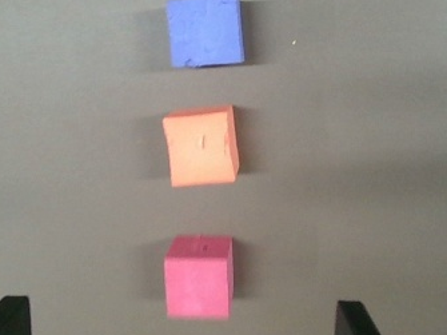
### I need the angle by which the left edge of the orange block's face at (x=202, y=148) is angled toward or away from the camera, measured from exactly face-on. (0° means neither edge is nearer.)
away from the camera by 7°

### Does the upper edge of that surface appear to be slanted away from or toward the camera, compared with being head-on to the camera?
toward the camera

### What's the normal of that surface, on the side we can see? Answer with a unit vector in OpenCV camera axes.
(-0.08, 0.26, -0.96)

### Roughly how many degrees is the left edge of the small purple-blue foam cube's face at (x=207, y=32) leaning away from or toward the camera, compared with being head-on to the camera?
away from the camera by 3°

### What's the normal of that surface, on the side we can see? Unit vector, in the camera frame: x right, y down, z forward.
(-0.03, 0.26, -0.97)

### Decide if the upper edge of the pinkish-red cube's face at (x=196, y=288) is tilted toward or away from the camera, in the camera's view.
toward the camera

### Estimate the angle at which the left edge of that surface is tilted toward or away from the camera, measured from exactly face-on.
away from the camera by 9°

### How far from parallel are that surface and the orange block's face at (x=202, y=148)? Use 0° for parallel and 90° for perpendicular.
2°

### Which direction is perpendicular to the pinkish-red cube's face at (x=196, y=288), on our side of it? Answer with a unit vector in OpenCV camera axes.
(-0.08, 0.23, -0.97)

